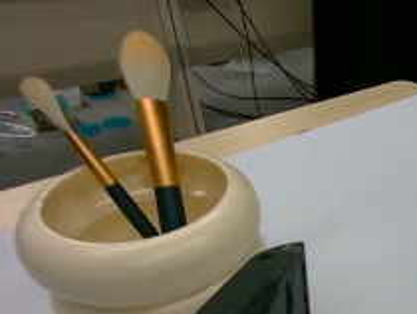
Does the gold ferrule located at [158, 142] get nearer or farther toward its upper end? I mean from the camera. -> Farther
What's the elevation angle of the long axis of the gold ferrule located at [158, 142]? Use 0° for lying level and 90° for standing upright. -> 53 deg
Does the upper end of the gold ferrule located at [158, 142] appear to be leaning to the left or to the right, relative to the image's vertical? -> Left
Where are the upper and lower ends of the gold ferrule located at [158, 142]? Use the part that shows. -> [149, 98] and [167, 184]
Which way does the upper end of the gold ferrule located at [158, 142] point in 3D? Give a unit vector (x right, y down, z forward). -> x=-0.15, y=-0.98, z=0.15
